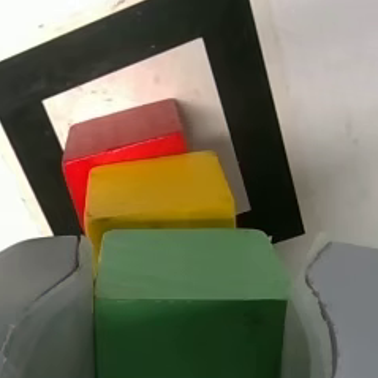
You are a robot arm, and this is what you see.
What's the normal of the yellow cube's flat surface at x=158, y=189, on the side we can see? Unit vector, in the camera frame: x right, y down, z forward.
[-0.06, -0.91, -0.42]

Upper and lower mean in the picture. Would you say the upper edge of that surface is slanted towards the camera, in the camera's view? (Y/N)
N

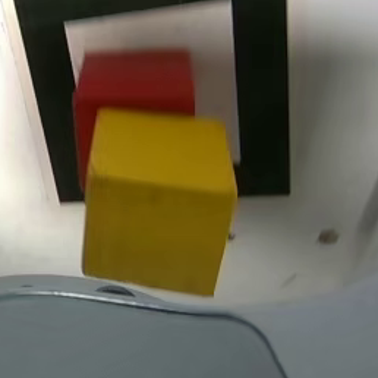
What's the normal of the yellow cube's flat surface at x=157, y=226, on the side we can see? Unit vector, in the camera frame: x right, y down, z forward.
[0.03, 0.57, -0.82]

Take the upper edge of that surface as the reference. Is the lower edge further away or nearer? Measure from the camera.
further away

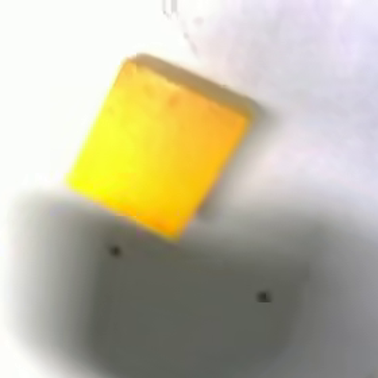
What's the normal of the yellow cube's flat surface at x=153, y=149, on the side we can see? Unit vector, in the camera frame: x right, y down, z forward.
[-0.11, 0.22, -0.97]

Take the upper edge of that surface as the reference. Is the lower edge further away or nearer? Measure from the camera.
further away

